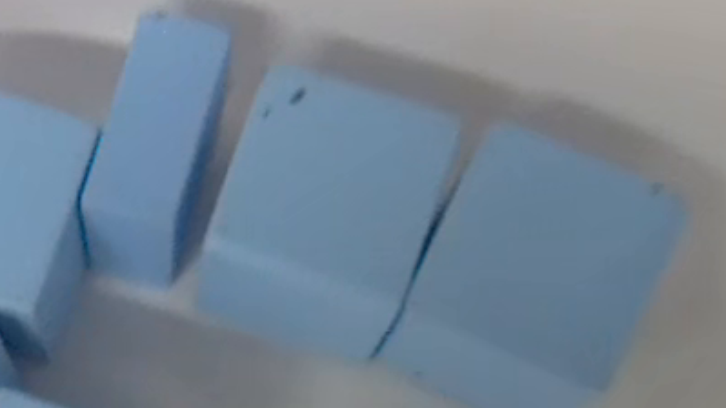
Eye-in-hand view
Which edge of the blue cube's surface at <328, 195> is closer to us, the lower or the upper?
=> Lower.
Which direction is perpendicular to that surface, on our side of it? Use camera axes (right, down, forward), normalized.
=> x=0.16, y=-0.33, z=-0.93
